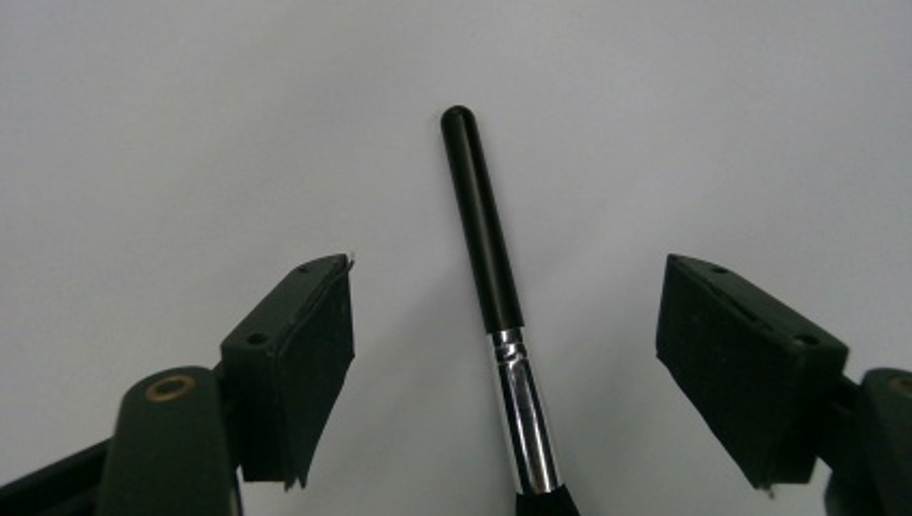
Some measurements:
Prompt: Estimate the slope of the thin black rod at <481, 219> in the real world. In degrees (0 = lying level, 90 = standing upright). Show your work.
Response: Ends: upper <453, 106>; lower <507, 329>
Axis, lower to upper (right, down, forward): (-0.22, -0.96, 0.19)
Up: (-0.08, -0.16, -0.98)
Result: 1°

